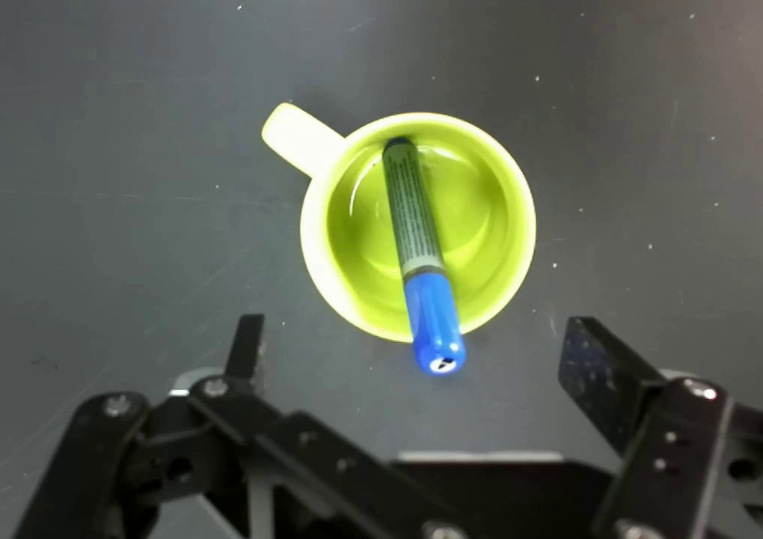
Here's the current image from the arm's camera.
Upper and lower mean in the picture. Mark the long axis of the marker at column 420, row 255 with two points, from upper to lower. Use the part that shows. column 395, row 138 and column 444, row 374
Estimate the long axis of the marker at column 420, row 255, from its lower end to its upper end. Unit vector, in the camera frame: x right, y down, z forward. x=-0.10, y=-0.72, z=0.69
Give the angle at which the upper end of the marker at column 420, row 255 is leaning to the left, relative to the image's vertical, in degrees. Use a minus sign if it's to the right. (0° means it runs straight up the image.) 12
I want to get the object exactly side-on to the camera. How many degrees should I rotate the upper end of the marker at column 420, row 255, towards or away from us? turn it towards us by 47 degrees
